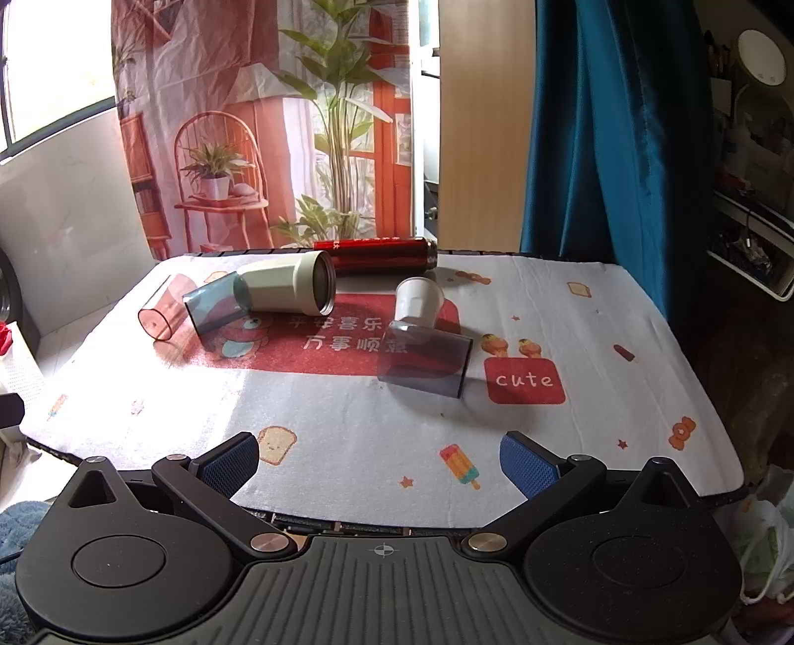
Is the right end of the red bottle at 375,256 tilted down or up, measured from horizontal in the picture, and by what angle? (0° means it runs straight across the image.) 0 deg
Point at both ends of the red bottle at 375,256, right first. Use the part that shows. 437,257 and 312,257
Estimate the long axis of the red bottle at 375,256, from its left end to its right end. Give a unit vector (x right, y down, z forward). [1.00, 0.01, 0.03]
